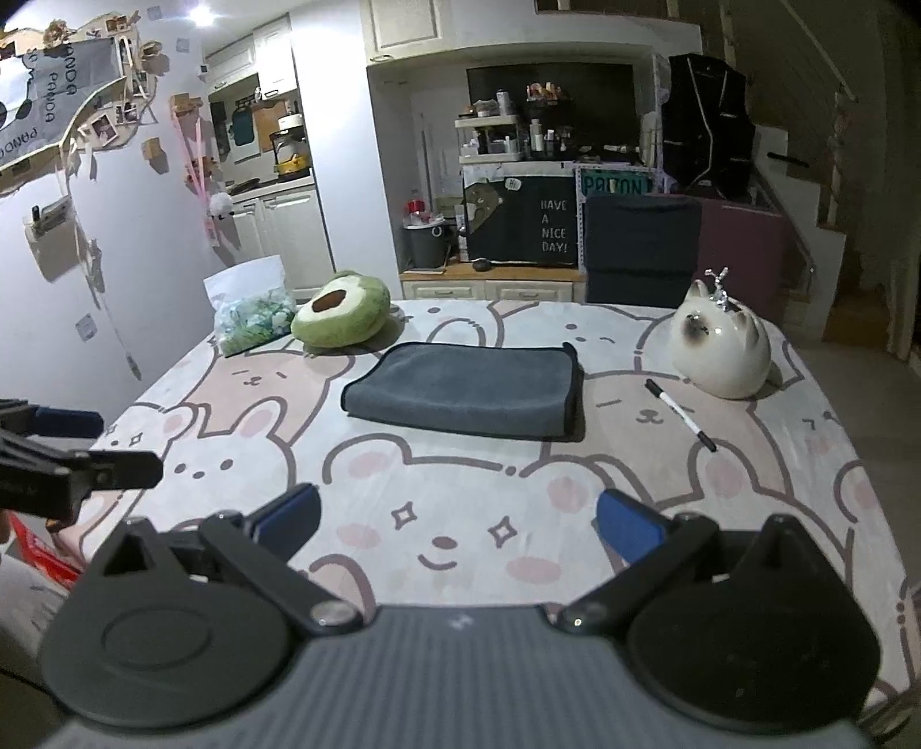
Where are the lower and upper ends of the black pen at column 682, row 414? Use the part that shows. column 716, row 450 and column 646, row 379
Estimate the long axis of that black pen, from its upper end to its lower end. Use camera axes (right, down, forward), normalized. x=0.26, y=0.52, z=-0.82
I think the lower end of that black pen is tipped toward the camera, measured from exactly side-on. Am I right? yep
